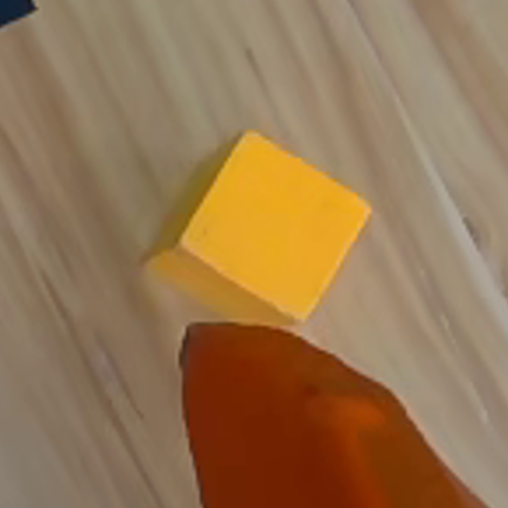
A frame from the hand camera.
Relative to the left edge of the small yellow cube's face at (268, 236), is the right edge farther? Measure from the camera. yes
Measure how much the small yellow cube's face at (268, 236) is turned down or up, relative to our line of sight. 9° up
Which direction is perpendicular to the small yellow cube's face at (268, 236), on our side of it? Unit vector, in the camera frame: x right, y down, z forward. (0.32, -0.14, -0.94)
